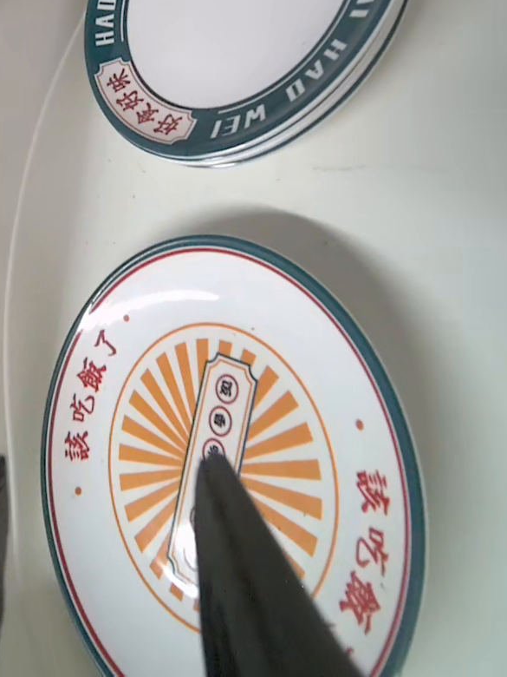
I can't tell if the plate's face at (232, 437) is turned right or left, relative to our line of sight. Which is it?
Left.

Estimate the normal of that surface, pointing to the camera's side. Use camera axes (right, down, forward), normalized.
[-0.50, -0.04, -0.86]

